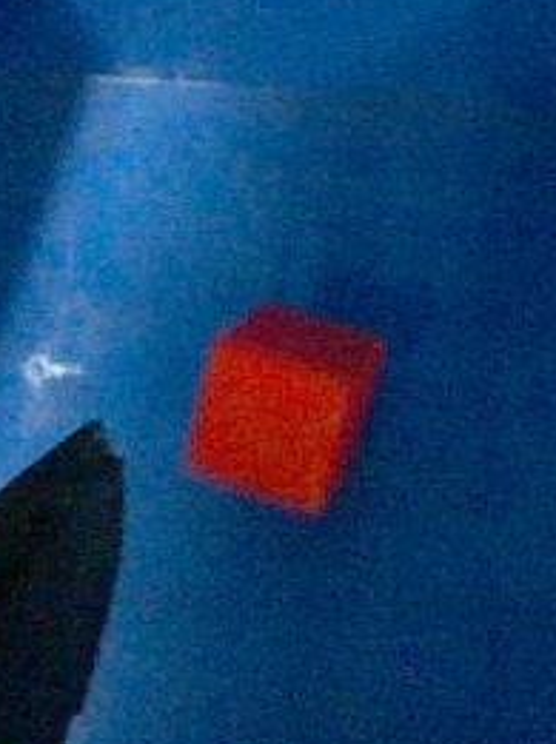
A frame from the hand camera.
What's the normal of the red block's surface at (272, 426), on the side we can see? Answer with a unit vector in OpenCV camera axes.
(-0.34, 0.44, -0.83)
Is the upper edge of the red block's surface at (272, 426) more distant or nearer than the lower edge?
Nearer.
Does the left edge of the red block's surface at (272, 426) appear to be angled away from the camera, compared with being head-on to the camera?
Yes.
